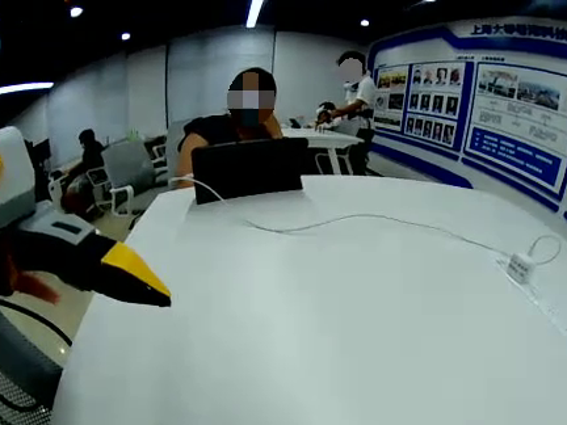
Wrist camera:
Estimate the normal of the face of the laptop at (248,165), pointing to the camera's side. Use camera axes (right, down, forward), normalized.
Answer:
(0.34, 0.56, -0.76)
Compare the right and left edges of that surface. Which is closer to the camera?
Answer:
left
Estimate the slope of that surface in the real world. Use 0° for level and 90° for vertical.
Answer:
75 degrees
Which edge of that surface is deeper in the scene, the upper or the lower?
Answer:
lower
